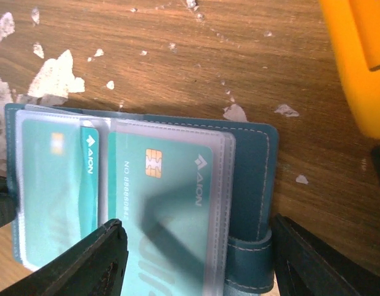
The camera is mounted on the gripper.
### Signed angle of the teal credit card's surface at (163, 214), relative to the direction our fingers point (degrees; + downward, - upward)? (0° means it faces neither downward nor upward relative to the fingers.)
-19

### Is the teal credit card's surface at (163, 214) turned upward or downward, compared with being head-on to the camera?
Down

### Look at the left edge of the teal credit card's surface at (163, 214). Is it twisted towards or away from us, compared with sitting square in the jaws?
Away

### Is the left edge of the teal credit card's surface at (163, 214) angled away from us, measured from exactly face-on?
Yes

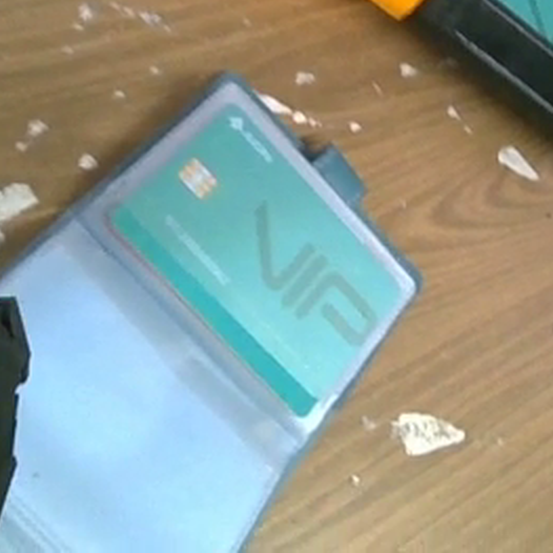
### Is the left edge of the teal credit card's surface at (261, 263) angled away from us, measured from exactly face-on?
No

